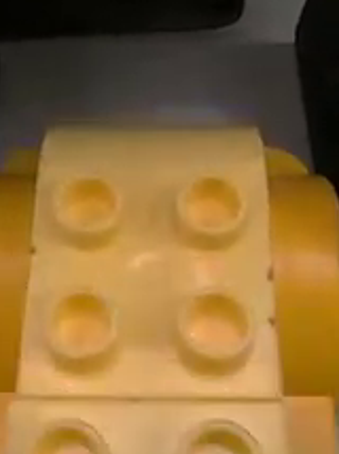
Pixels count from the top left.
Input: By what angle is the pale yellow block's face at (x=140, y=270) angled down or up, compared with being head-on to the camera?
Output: 24 degrees up
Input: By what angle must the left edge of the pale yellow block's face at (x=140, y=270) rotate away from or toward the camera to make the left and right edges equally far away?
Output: Turn it 3 degrees toward the camera
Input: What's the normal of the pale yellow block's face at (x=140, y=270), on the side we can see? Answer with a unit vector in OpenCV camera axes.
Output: x=-0.03, y=-0.45, z=-0.89
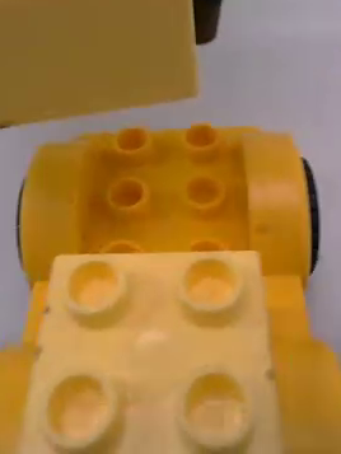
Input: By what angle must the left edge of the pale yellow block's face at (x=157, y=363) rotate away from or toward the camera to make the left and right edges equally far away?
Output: Turn it 6 degrees toward the camera
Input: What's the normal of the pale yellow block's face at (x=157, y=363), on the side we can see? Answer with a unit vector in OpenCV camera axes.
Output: x=-0.07, y=-0.61, z=-0.79
